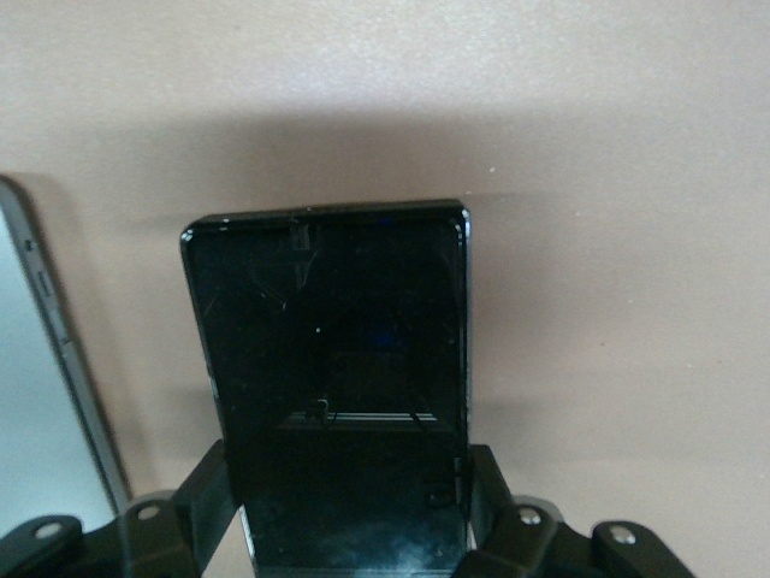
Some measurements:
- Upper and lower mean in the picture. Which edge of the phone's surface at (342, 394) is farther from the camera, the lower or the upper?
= the lower edge
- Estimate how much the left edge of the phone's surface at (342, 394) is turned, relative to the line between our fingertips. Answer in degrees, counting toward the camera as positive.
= -3
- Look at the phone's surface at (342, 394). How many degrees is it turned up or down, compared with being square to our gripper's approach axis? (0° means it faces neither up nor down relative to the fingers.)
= 12° down
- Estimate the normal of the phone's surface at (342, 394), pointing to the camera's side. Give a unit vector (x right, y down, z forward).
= (-0.05, 0.31, -0.95)
